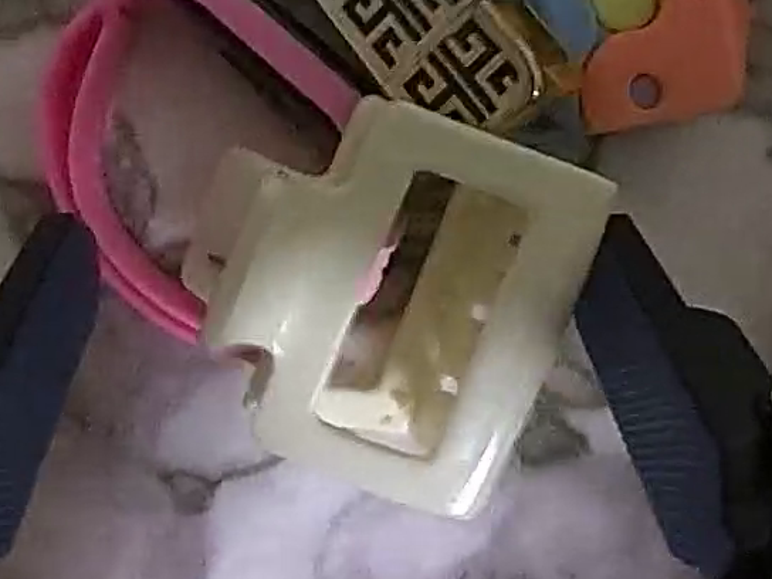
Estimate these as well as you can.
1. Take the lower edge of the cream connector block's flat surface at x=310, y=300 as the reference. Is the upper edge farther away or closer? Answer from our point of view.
closer
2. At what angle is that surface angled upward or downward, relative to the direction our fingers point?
24 degrees upward
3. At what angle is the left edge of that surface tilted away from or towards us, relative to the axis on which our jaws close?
0 degrees
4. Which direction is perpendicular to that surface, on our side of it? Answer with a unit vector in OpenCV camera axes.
x=0.07, y=0.18, z=-0.98
